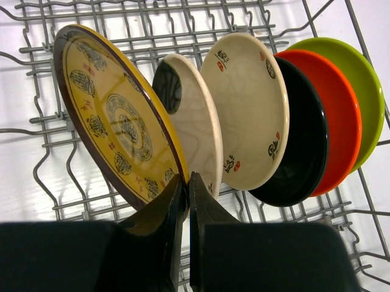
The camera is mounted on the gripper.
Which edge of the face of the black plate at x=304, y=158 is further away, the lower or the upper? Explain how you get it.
Normal (right, down, forward): x=-0.79, y=0.22, z=-0.57
Result: lower
